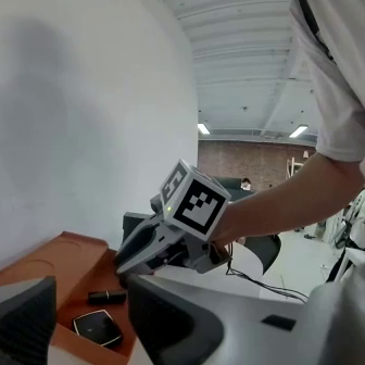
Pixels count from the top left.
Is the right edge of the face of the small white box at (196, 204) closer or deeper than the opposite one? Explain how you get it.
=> Normal (right, down, forward): x=0.37, y=0.07, z=-0.92
Result: deeper
